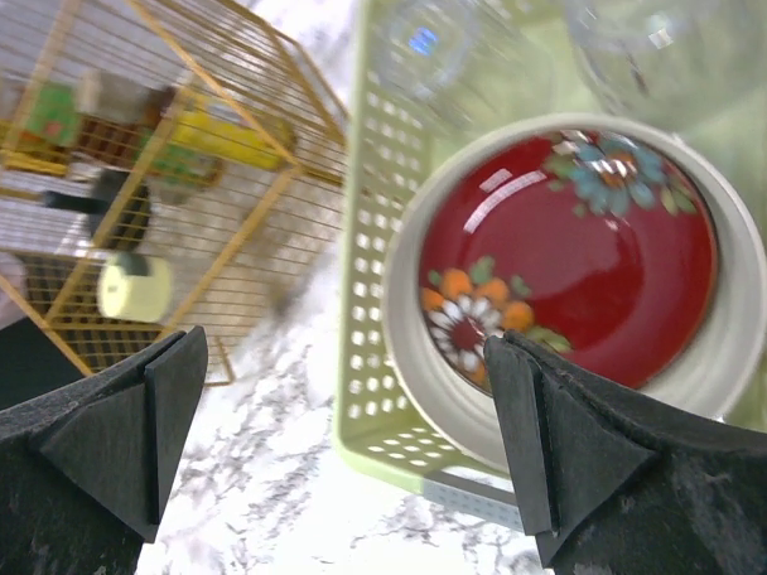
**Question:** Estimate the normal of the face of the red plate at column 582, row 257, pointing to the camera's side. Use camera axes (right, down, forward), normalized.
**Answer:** [-0.54, -0.06, -0.84]

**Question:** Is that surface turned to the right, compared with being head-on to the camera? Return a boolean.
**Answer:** false

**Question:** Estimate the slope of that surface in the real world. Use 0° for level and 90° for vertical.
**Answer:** 4 deg

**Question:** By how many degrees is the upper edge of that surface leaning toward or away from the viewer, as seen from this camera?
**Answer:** away by 6 deg

